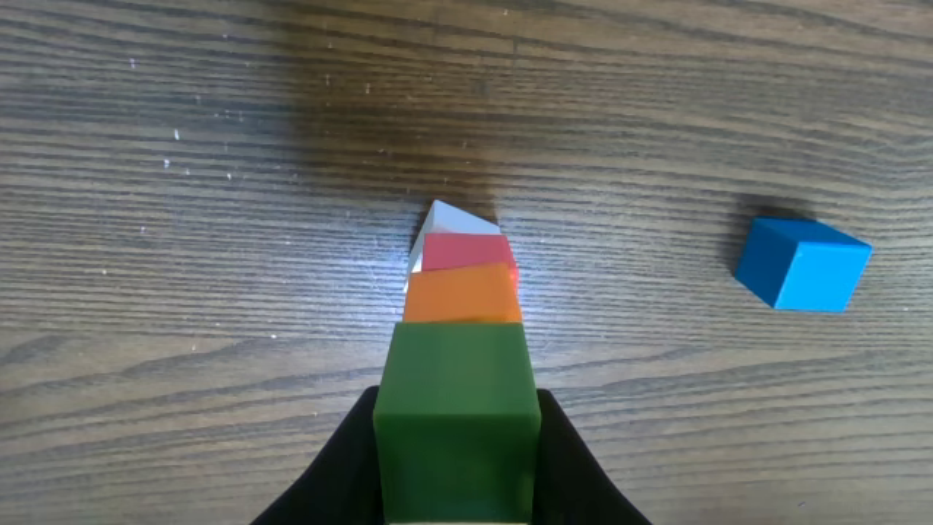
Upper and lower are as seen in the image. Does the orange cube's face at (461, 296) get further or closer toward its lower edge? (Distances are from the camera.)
Closer.
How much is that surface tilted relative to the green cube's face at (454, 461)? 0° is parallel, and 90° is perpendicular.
81°.
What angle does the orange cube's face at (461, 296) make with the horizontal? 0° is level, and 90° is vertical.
87°.
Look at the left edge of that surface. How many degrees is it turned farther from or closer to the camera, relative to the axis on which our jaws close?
4° farther from the camera.
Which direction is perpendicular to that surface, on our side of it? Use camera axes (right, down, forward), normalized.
(-0.04, -0.90, -0.44)
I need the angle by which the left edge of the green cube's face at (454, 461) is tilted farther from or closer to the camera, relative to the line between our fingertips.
1° farther from the camera.
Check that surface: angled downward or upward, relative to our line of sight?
Downward.
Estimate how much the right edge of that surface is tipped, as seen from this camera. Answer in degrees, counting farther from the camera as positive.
-3
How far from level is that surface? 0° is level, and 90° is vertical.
7°.
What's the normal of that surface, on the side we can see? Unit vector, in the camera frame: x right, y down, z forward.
(-0.02, 0.30, -0.95)
